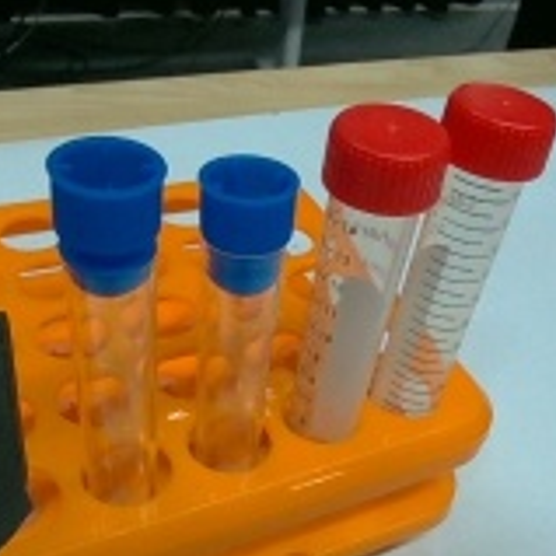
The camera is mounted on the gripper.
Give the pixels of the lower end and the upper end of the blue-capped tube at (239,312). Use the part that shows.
(227,470) and (251,155)
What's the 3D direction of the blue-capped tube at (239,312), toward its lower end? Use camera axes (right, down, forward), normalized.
(-0.09, 0.76, 0.64)
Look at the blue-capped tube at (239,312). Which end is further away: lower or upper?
The lower end
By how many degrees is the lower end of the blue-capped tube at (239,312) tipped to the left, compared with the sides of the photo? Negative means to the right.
4
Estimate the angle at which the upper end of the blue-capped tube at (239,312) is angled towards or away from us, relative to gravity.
Towards us by 3°
